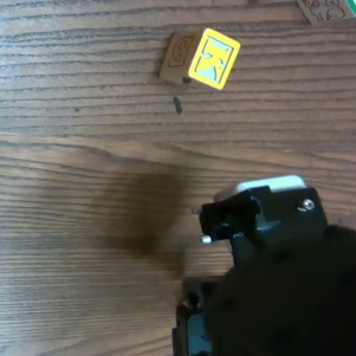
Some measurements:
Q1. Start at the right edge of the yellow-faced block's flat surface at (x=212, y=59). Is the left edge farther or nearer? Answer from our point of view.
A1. nearer

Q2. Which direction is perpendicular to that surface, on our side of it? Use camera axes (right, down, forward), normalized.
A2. [0.62, 0.23, -0.75]

